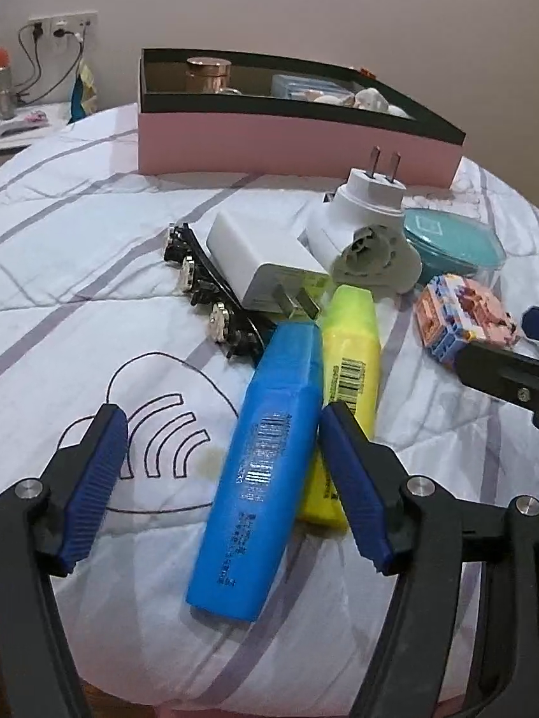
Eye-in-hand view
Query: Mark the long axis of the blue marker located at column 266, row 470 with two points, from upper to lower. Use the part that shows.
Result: column 304, row 321 and column 218, row 615
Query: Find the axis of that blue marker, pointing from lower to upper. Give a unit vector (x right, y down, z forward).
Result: (0.23, -0.80, 0.56)
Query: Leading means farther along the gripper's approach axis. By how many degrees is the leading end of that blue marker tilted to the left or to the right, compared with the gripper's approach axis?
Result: Right by 22°.
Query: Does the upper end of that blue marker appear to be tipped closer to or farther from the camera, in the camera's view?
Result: Farther.
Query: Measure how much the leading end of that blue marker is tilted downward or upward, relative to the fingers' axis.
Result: Up by 34°.
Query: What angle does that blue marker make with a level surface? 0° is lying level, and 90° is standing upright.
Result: 5°.
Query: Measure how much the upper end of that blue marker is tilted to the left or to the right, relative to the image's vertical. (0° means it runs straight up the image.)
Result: Right by 16°.
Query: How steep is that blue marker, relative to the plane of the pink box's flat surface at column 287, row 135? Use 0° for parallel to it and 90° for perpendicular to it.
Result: 61°.
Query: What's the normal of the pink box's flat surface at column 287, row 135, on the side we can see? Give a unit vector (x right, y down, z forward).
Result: (0.27, 0.75, -0.60)
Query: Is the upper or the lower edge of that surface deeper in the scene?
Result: Lower.
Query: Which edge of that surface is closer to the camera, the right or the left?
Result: Left.
